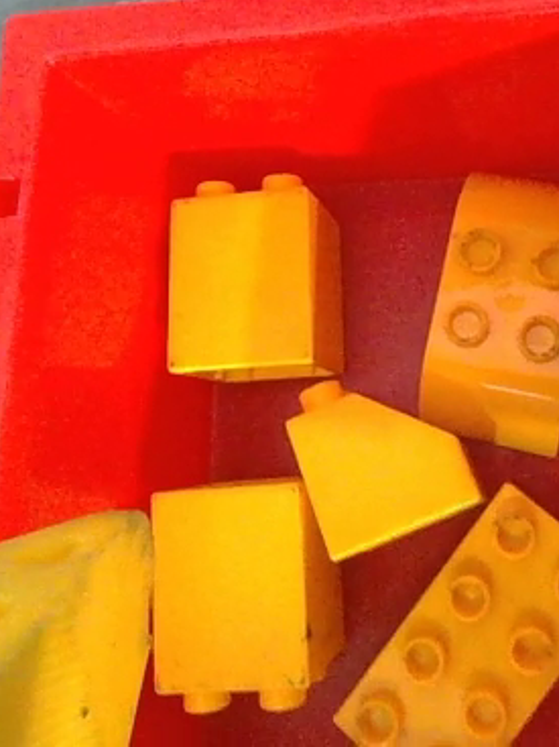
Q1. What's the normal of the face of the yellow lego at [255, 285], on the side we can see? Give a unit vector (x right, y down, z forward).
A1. [-0.22, -0.11, -0.97]

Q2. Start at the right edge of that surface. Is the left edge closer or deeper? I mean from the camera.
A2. deeper

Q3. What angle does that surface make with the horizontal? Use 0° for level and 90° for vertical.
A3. 6°

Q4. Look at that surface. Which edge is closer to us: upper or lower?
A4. lower

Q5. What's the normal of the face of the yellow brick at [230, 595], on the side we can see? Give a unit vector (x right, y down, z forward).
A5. [-0.27, -0.05, -0.96]

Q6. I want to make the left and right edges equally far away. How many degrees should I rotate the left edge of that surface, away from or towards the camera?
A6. turn it 19° towards the camera

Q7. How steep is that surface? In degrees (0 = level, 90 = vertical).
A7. 4°

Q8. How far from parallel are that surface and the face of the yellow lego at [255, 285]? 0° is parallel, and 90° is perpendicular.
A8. 5°

